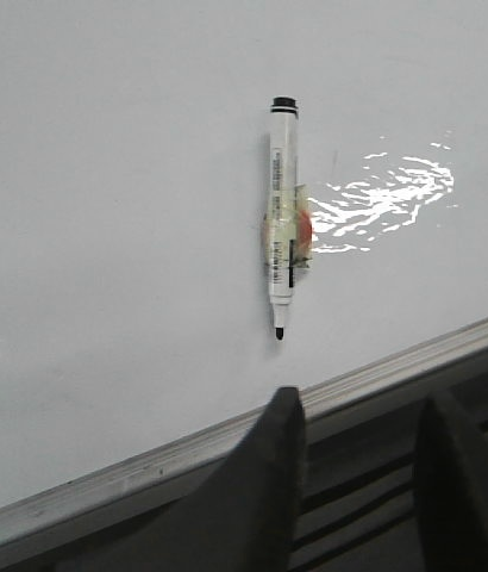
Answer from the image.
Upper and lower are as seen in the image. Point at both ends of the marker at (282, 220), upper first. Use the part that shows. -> (285, 97) and (279, 339)
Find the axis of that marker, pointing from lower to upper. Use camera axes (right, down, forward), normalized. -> [0.02, -0.99, -0.11]
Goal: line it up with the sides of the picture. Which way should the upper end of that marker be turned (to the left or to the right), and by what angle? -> turn it 1 degree to the left
